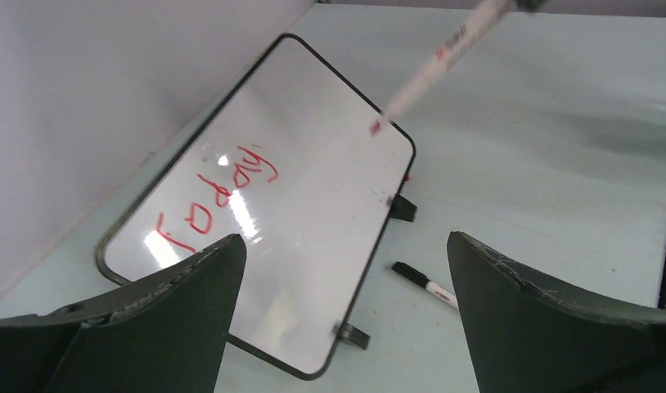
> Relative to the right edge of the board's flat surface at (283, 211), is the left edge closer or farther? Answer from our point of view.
Closer.
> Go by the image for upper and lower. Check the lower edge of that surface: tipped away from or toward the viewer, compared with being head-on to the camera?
Toward the viewer.
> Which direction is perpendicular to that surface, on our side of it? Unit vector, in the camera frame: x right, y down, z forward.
[0.50, -0.25, -0.83]
